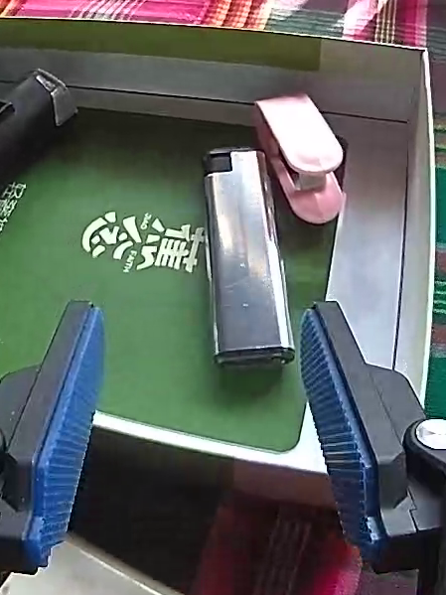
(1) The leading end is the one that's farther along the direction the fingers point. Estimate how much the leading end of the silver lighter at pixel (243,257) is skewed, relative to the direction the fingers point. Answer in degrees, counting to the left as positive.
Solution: 2
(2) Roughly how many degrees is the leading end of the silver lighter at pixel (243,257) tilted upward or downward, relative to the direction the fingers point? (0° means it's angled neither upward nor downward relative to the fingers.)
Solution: 32° up
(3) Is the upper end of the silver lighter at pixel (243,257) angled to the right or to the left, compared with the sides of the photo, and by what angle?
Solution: 5° left
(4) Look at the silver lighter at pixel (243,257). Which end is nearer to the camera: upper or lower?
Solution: lower
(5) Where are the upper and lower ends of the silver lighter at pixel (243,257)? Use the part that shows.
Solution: (233,148) and (252,366)
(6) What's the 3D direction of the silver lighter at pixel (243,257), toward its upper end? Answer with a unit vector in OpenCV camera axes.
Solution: (-0.05, -0.86, 0.51)
